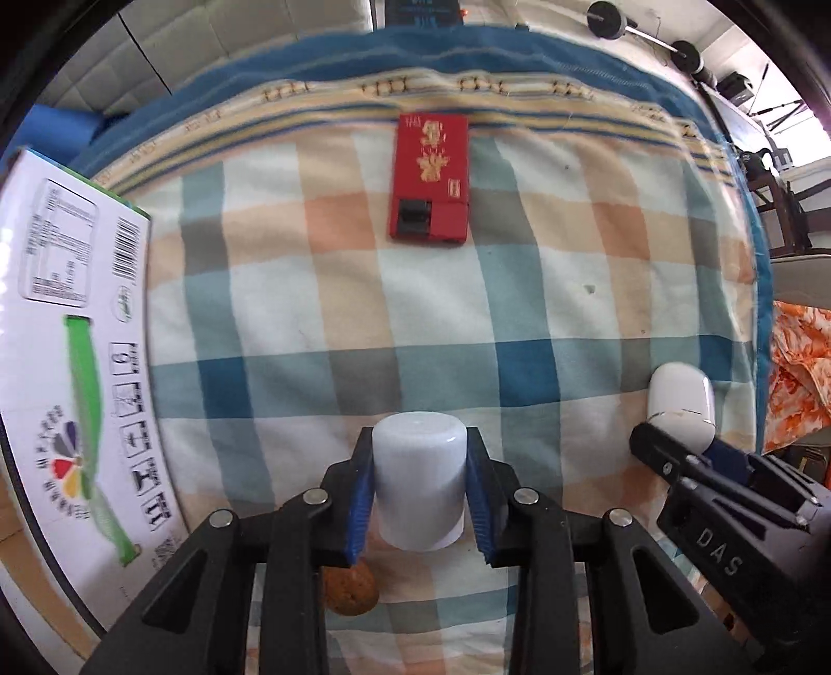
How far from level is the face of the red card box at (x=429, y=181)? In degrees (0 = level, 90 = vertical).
3°
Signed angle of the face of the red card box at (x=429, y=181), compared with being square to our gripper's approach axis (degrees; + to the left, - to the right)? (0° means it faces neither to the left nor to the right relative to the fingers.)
-2
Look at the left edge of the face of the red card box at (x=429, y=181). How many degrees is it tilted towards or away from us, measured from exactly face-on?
Towards us by 6°
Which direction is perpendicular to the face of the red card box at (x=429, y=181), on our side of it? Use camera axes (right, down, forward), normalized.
x=0.05, y=0.05, z=-1.00
